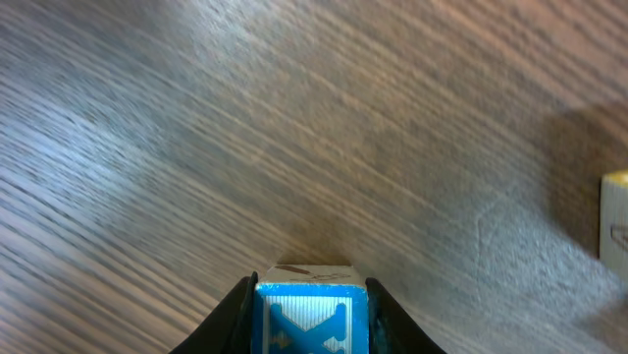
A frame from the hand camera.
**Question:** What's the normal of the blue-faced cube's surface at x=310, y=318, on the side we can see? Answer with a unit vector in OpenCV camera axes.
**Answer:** x=-0.02, y=-0.05, z=-1.00

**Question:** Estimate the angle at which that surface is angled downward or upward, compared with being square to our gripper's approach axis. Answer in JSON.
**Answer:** {"direction": "up", "degrees": 27}

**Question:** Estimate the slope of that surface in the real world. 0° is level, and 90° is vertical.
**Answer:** 20°

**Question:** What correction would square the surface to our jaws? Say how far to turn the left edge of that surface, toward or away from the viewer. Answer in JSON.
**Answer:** {"turn": "toward", "degrees": 1}

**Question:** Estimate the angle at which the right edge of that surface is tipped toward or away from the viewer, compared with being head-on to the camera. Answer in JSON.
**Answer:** {"direction": "toward", "degrees": 2}

